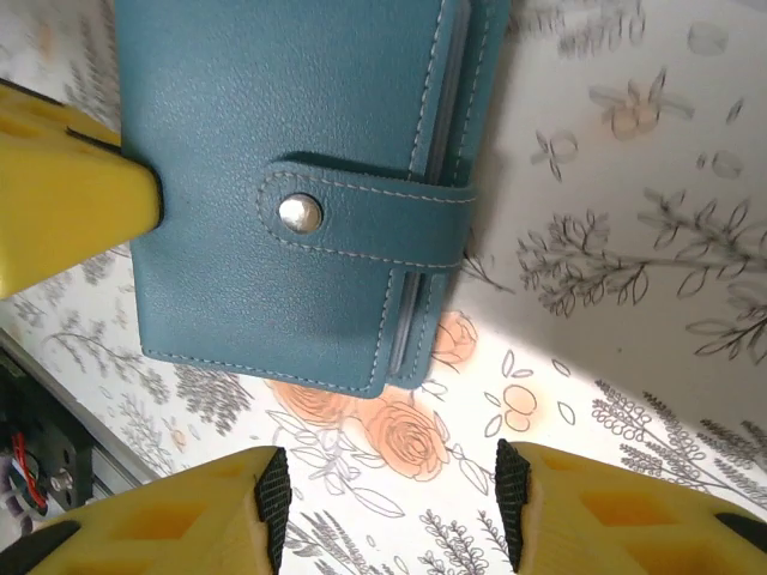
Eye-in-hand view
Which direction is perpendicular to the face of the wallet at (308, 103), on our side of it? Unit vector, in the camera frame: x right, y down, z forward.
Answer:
[-0.17, 0.38, -0.91]
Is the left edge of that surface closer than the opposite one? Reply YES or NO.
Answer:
NO
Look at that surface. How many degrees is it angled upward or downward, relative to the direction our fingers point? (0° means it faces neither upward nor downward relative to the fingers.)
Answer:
2° up.
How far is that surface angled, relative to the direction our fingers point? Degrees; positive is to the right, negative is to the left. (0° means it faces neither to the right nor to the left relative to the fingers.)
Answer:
-10
